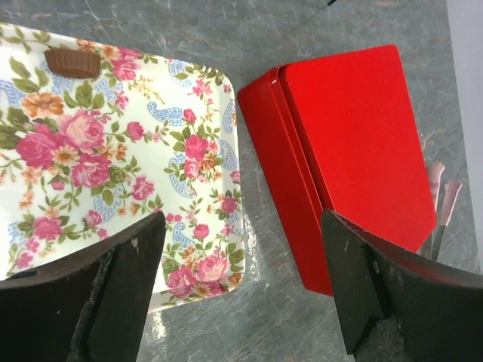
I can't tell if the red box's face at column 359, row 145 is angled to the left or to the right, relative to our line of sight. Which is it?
To the right
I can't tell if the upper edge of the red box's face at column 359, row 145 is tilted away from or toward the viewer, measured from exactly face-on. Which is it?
Away from the viewer
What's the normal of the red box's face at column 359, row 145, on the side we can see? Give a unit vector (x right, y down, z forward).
x=0.53, y=-0.09, z=-0.84
